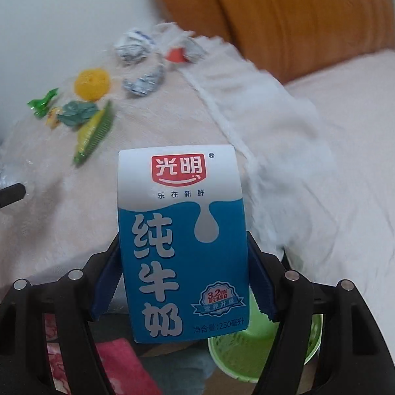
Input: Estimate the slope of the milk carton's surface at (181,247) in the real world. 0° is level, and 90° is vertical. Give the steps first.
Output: Normal (right, down, forward): (0.14, -0.13, -0.98)
Up: (-0.26, -0.38, -0.89)
Result: 28 deg.
